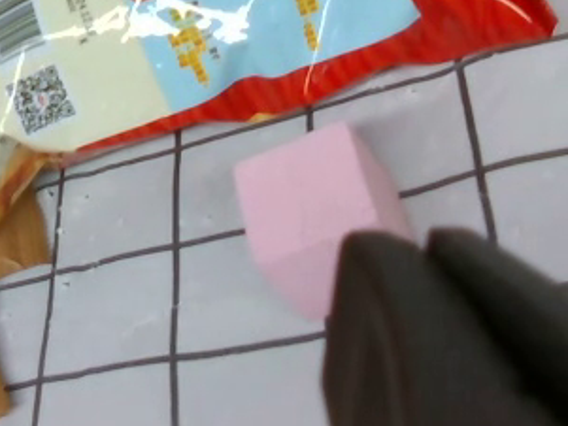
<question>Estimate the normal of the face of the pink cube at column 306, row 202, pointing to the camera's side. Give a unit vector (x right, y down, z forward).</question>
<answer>x=-0.38, y=-0.49, z=-0.79</answer>
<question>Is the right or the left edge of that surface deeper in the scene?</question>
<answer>left</answer>
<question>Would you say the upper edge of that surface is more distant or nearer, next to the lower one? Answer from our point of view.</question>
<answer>more distant</answer>
